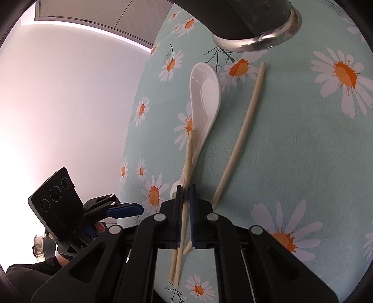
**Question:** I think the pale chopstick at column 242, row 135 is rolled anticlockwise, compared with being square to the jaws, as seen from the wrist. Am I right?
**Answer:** Nope

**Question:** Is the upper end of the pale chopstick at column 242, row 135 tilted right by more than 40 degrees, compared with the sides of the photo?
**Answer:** Nope

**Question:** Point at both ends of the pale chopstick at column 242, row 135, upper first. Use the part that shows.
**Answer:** column 263, row 62 and column 210, row 207

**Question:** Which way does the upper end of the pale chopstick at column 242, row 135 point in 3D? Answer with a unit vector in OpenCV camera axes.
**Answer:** (0.33, -0.93, -0.18)

